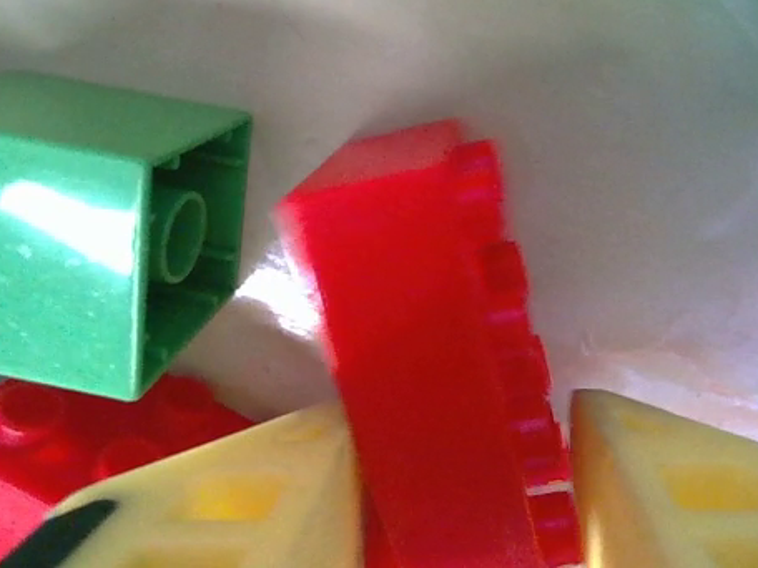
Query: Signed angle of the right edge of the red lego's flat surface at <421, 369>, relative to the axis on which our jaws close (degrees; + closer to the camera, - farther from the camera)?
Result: 1
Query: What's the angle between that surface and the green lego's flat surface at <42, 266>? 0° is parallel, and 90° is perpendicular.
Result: 2 degrees
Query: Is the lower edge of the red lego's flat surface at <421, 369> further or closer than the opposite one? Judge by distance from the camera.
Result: further
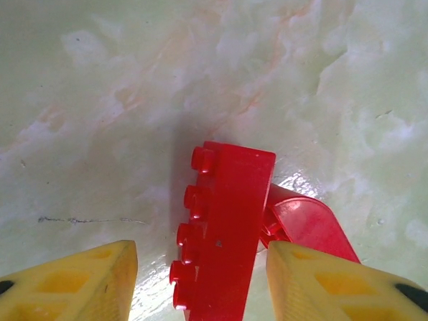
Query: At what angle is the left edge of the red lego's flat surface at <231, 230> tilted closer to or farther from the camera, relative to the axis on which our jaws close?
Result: 6 degrees closer to the camera
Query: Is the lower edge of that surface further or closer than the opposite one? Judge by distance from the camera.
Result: further
